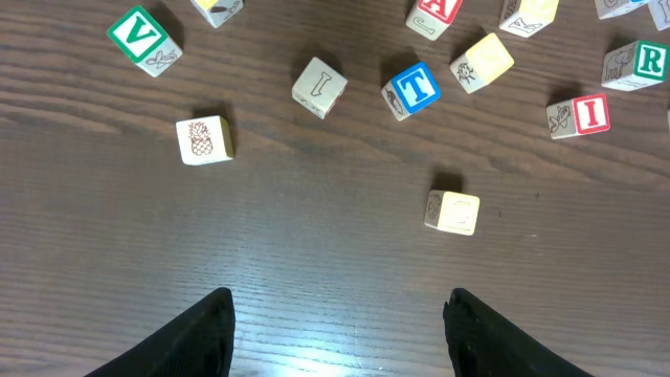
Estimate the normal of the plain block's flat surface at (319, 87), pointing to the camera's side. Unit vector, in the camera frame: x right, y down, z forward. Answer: x=0.08, y=0.03, z=-1.00
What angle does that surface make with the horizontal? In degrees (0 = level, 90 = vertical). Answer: 1 deg
